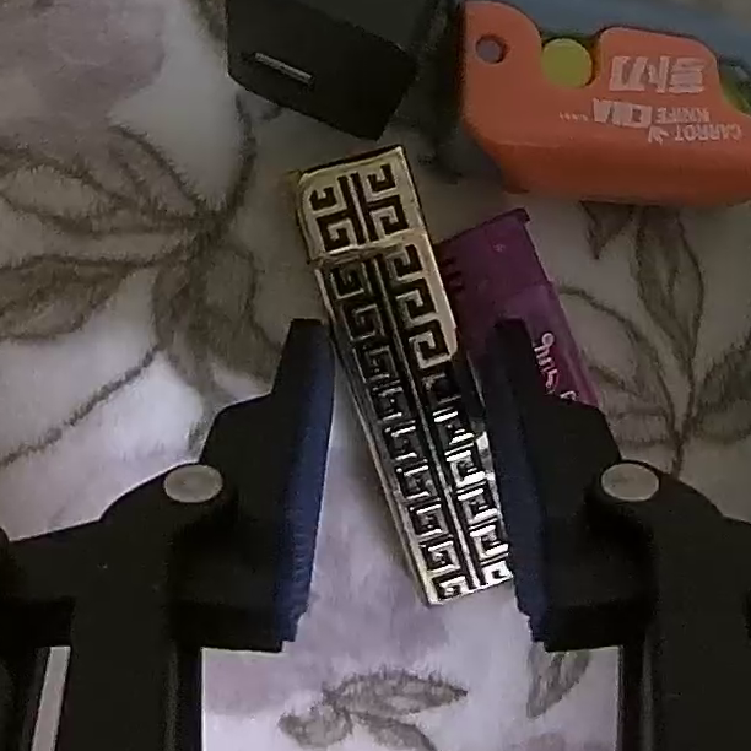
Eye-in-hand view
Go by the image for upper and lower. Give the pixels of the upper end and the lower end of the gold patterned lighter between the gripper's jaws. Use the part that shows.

(351, 158) and (468, 595)

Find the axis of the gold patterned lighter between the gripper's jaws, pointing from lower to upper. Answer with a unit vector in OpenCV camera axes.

[-0.25, -0.96, -0.15]

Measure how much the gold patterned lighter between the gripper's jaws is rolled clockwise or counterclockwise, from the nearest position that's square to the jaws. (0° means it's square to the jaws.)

counterclockwise by 16 deg

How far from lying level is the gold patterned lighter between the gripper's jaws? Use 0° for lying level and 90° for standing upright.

2 deg

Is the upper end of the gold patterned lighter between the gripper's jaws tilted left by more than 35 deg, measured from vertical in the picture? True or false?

false

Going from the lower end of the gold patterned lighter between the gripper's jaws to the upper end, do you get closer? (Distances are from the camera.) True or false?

true

